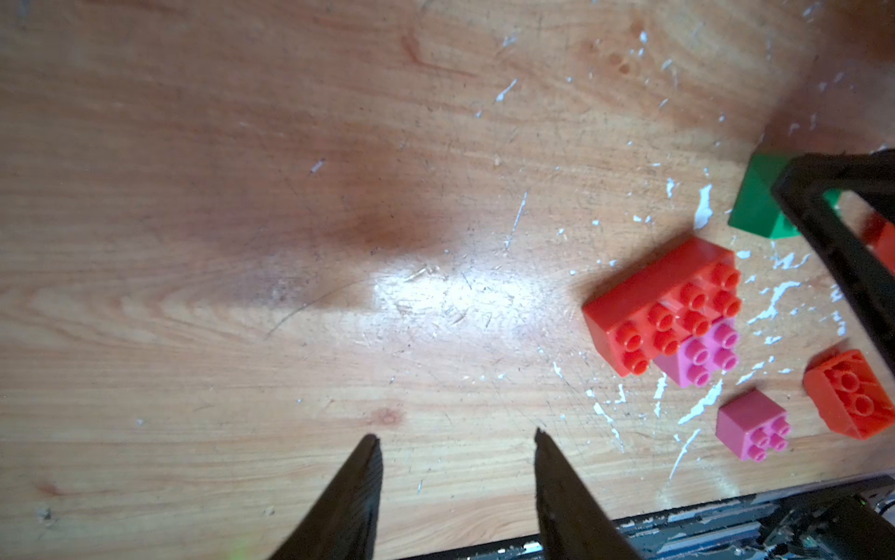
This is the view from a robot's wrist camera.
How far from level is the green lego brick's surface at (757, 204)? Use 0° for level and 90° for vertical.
84°

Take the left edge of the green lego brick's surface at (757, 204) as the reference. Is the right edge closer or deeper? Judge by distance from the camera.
closer

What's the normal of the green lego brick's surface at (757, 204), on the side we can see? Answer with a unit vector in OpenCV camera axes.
(-0.95, 0.20, -0.26)

